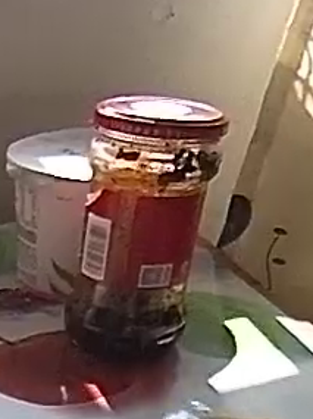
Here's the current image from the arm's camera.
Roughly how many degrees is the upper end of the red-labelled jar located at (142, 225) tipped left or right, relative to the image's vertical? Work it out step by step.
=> Ends: upper (169, 96); lower (120, 357)
Result: 11 deg right.
